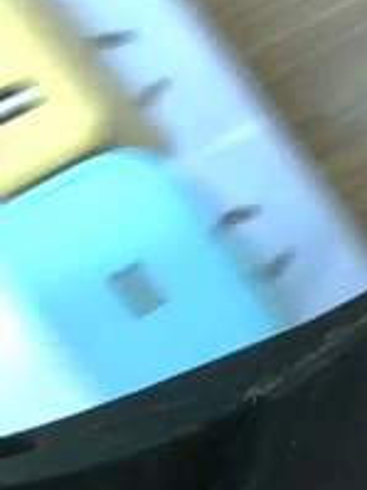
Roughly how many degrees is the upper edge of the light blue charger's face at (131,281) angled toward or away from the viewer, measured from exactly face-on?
5 degrees toward
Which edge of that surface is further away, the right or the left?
left
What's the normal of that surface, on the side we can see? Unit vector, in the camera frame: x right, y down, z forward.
(-0.24, 0.06, -0.97)
